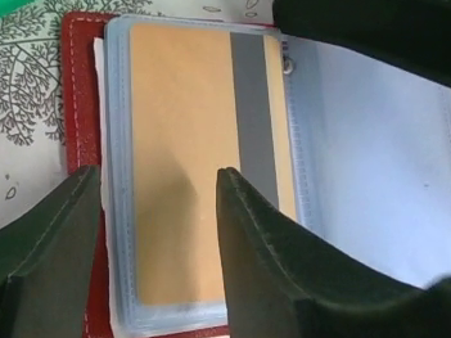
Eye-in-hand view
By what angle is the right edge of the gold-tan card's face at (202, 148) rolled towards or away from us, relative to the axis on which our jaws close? Away by 21°.
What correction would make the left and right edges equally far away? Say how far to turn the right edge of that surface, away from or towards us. Turn it towards us by 25°.
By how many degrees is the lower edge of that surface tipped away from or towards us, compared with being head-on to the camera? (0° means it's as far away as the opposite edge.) Towards by 10°.
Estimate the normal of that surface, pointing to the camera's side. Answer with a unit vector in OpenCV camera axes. [0.45, -0.13, -0.88]
